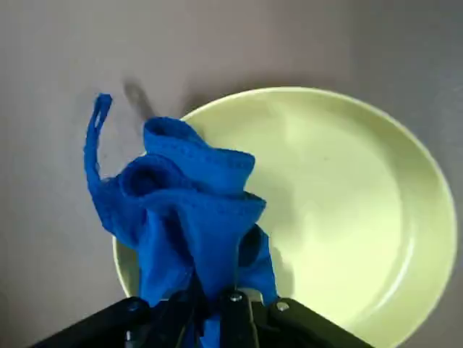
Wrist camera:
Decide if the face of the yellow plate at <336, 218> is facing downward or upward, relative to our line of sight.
Down.

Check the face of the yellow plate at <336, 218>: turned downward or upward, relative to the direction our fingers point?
Down.

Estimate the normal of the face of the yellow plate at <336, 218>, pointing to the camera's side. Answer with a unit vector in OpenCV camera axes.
x=-0.05, y=0.28, z=-0.96

